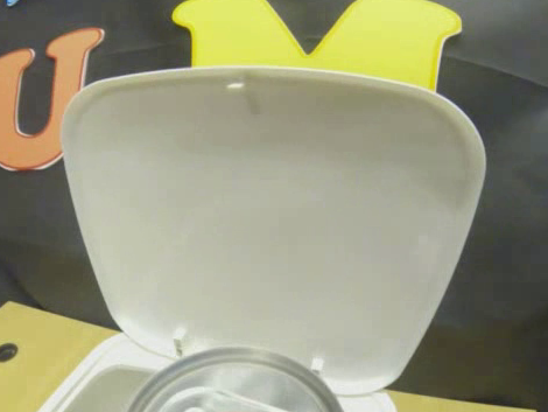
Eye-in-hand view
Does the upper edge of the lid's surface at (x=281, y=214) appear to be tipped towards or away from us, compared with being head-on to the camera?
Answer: towards
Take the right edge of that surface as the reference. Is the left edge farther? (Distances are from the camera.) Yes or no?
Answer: yes
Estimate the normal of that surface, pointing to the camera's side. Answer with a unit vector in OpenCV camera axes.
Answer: x=-0.24, y=0.35, z=-0.91
